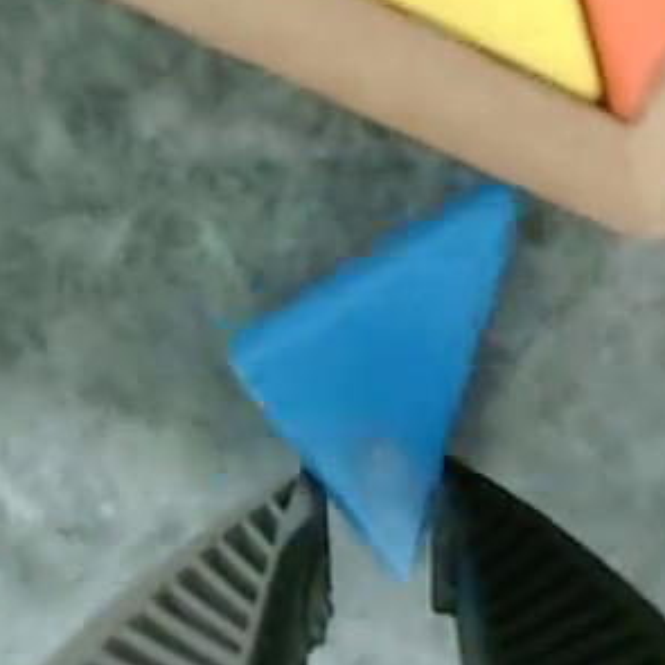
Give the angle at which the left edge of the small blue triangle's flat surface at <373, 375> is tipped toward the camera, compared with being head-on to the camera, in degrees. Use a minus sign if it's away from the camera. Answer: 4
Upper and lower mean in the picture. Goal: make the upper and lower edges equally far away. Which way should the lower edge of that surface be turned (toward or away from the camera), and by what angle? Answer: turn it toward the camera by 25°
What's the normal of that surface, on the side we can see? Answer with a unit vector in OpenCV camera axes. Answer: [0.03, 0.38, -0.93]
